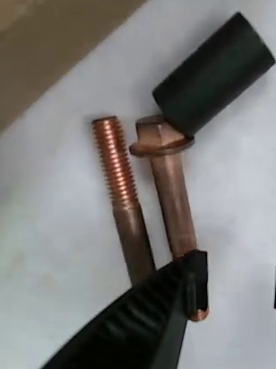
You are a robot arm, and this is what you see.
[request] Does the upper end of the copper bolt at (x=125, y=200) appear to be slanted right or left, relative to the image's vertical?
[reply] Left.
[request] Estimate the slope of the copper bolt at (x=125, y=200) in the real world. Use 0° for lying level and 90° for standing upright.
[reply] 1°.
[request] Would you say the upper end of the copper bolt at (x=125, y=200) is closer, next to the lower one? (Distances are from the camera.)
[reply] Yes.
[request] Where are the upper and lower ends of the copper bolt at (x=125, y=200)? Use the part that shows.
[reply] (x=105, y=117) and (x=143, y=282)
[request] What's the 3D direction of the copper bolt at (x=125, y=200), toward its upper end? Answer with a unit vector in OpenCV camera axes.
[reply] [-0.20, -0.96, -0.19]
